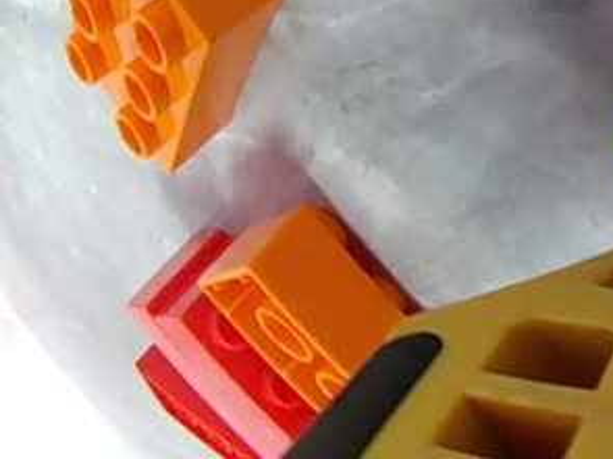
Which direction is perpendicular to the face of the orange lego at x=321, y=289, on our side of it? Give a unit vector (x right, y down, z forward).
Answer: (0.42, -0.25, -0.87)
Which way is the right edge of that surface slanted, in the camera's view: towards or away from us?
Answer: away
